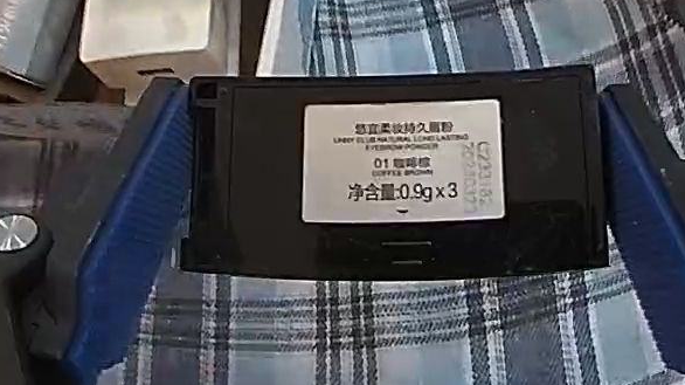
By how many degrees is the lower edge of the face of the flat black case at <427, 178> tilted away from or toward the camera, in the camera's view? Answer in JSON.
{"direction": "toward", "degrees": 7}
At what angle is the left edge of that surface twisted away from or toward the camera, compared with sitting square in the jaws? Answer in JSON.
{"direction": "away", "degrees": 4}
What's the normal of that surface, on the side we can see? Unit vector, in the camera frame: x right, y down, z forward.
x=-0.12, y=-0.10, z=-0.99
